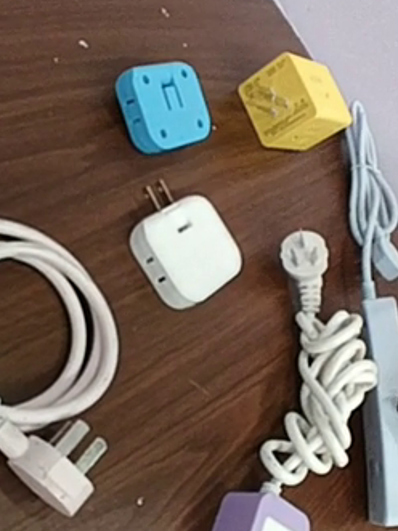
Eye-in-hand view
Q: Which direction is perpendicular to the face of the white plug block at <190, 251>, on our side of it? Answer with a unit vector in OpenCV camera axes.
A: (0.64, -0.35, -0.69)
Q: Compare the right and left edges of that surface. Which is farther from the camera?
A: Right.
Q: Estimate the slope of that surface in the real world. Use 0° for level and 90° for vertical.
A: 1 degree.
